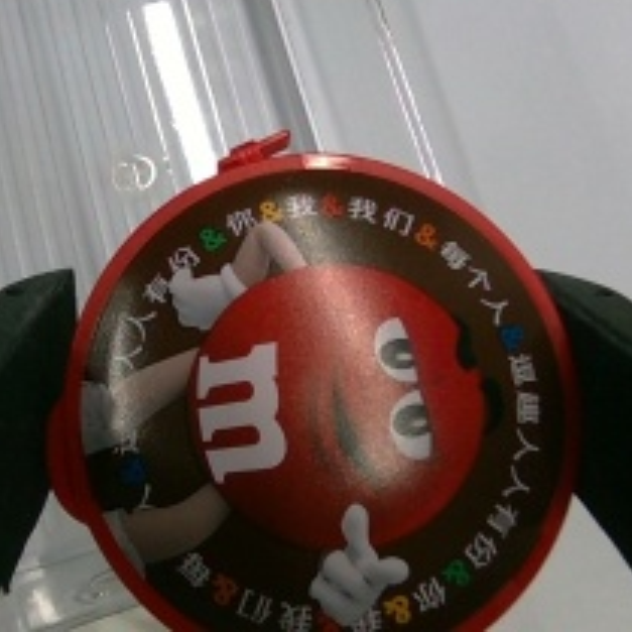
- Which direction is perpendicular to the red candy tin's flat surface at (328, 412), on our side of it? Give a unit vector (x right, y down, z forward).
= (0.09, -0.01, -1.00)
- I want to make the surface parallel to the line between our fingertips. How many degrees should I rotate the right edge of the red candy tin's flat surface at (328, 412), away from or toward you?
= turn it 2 degrees away from me
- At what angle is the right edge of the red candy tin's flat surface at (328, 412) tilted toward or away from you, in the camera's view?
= 6 degrees away
